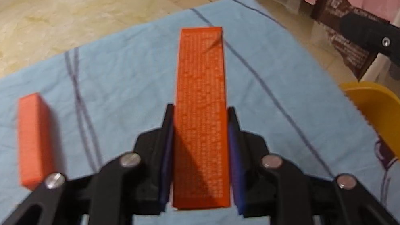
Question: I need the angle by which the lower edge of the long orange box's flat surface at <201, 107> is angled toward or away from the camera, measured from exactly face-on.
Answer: toward the camera by 23 degrees

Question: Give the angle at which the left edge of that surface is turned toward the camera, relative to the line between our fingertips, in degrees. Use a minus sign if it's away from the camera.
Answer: 0

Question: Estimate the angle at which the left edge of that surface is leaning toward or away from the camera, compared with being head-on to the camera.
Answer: toward the camera by 1 degree

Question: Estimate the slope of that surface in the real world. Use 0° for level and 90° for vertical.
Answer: 8 degrees

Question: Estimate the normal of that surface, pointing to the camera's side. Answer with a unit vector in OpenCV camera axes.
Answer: (0.01, -0.37, -0.93)

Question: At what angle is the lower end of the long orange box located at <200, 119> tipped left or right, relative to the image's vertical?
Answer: right by 1 degree

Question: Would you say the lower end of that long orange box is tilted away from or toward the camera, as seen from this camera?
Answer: toward the camera

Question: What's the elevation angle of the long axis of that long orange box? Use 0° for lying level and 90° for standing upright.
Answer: 9 degrees

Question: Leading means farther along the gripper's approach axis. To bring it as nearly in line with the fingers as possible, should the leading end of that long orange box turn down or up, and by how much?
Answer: turn it down by 40 degrees

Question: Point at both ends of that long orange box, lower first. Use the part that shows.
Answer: <201, 209> and <199, 27>

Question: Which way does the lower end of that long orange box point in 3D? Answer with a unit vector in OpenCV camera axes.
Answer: (0.01, 0.93, -0.36)

